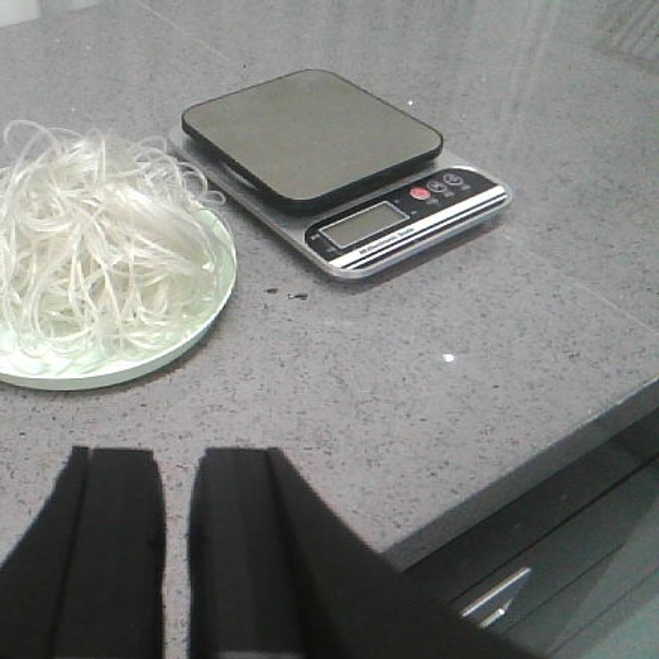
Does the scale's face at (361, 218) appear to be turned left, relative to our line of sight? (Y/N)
N
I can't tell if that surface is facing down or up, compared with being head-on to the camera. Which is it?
up
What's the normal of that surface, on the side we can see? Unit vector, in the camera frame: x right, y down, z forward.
[0.19, -0.65, -0.73]
